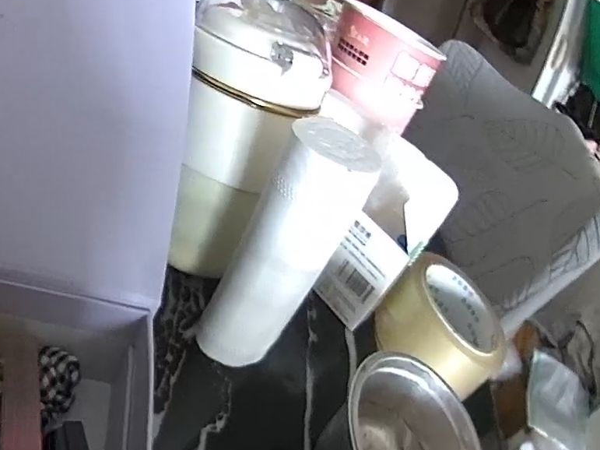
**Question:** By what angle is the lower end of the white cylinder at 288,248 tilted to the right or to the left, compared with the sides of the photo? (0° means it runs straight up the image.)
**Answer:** 29 degrees left

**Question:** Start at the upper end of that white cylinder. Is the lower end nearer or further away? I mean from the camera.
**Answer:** further away

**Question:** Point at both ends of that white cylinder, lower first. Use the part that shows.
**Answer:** 218,363 and 347,128

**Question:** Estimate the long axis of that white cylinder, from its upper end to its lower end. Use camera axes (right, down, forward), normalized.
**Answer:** (-0.43, 0.75, 0.50)

